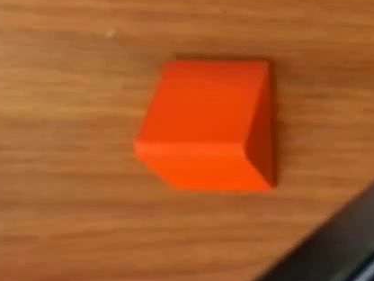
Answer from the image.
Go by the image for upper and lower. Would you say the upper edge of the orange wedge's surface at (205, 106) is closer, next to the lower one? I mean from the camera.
Nope
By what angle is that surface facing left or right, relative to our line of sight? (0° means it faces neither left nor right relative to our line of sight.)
23 degrees left
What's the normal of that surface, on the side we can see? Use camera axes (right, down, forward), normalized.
[-0.37, -0.42, -0.83]
